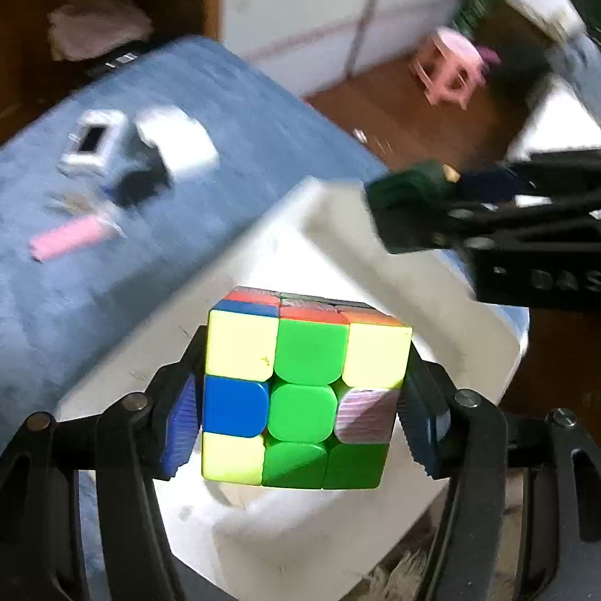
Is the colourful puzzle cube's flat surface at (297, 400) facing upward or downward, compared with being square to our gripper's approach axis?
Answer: Upward
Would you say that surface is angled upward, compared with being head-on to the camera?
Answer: No
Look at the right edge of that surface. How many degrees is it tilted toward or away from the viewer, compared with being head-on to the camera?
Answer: Away from the viewer by 4 degrees
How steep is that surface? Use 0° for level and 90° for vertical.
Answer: 24 degrees
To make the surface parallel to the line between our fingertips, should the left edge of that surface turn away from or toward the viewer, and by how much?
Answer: Turn it away from the viewer by 3 degrees
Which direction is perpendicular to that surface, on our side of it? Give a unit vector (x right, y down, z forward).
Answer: x=0.07, y=0.13, z=-0.99
